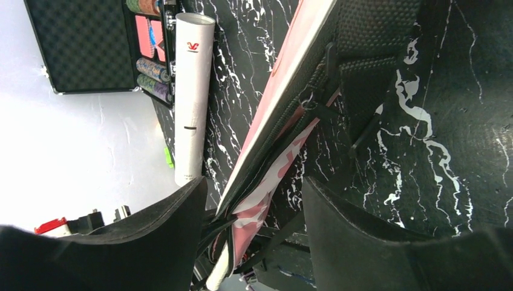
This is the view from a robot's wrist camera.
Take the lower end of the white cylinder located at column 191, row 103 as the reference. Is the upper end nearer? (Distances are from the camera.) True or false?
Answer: true
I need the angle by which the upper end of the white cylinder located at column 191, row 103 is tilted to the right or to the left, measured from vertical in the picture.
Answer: 1° to the right
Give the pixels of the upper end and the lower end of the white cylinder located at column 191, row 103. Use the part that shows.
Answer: column 193, row 13 and column 190, row 185
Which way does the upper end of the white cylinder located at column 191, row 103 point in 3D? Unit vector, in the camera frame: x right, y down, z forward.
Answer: x=0.16, y=-0.78, z=-0.60
